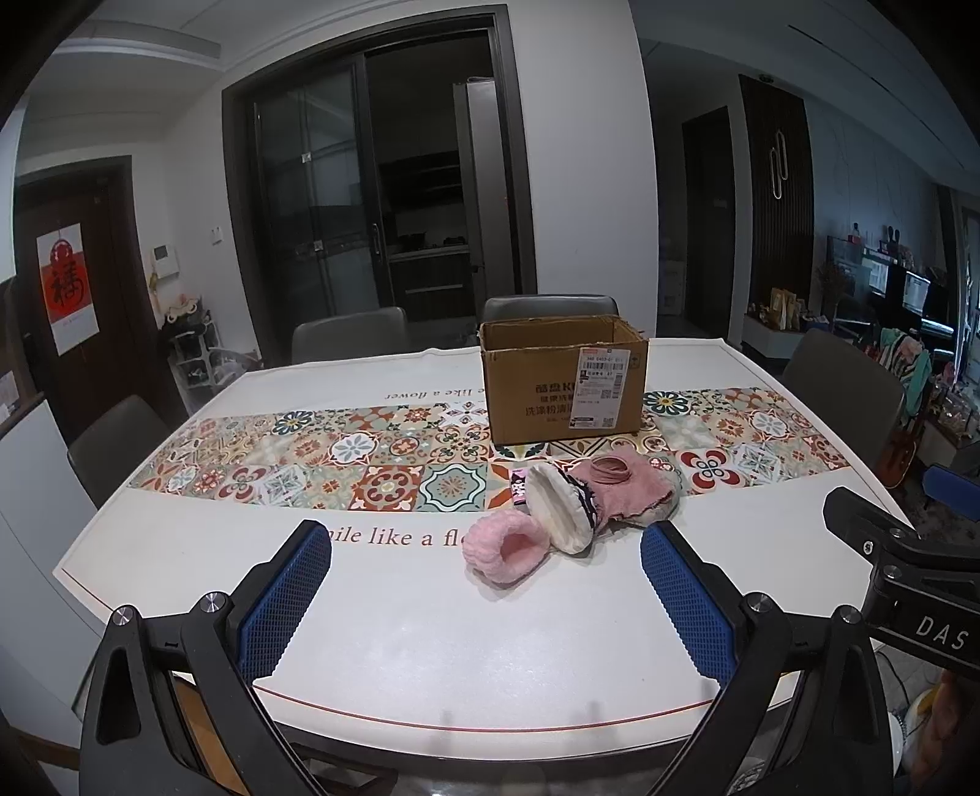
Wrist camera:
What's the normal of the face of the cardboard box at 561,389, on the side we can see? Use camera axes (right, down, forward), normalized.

x=0.03, y=0.47, z=-0.88

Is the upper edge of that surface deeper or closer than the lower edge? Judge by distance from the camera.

Closer

